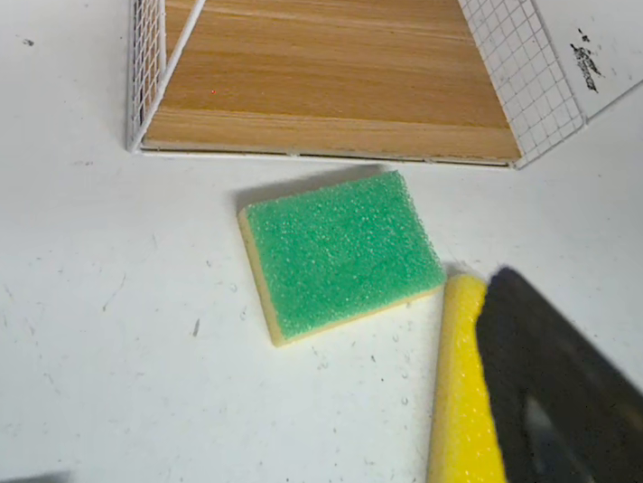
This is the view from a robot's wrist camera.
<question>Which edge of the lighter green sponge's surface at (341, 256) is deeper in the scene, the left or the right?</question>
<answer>Right</answer>
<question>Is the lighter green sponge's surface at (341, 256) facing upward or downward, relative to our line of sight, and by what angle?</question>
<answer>18° up</answer>
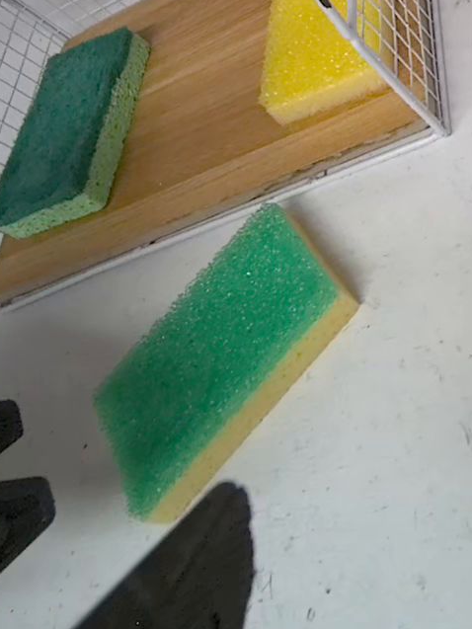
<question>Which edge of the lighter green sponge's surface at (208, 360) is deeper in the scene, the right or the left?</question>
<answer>Left</answer>
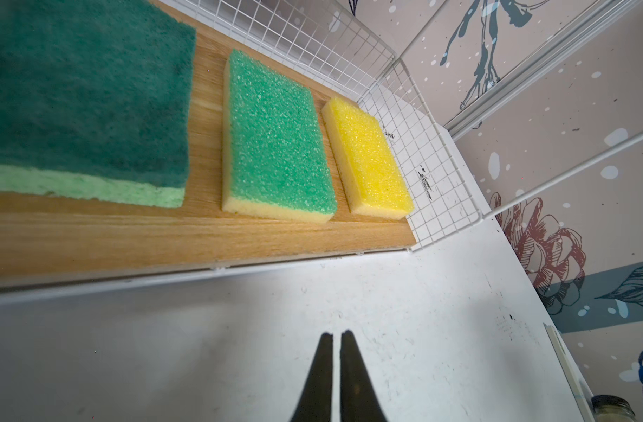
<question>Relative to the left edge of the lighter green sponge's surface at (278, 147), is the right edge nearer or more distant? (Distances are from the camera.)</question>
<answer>More distant</answer>
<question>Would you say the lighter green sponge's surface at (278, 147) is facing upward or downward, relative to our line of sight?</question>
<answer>Up</answer>
